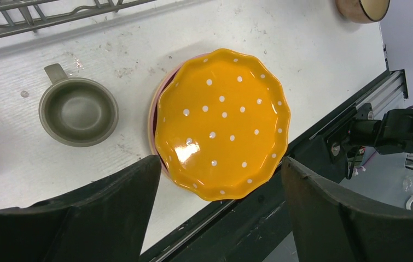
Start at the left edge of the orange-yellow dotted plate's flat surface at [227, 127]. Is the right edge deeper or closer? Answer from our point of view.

deeper

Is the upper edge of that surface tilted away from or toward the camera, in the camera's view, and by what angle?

5 degrees toward the camera

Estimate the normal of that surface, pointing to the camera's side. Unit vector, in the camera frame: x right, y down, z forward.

[0.38, 0.09, -0.92]

